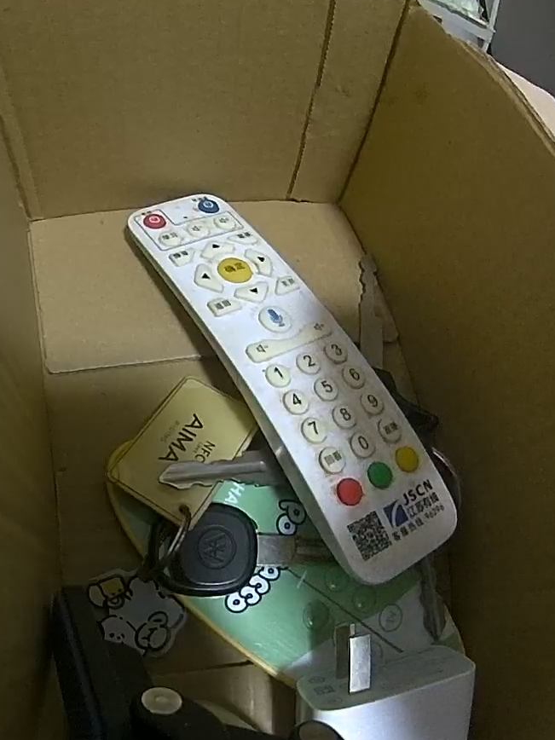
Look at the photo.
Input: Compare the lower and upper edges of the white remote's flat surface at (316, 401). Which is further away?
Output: upper
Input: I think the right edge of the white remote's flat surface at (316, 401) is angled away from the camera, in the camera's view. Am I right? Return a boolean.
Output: true
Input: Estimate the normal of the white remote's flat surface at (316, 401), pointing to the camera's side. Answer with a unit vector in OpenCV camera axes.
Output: x=0.17, y=-0.56, z=-0.81
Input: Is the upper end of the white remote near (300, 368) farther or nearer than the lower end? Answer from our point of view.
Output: farther
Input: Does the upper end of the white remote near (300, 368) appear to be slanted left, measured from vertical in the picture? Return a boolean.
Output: true
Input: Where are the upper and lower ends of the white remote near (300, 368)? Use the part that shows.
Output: (155, 192) and (412, 565)
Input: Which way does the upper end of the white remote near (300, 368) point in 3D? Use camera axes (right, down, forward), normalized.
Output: x=-0.53, y=-0.75, z=0.40
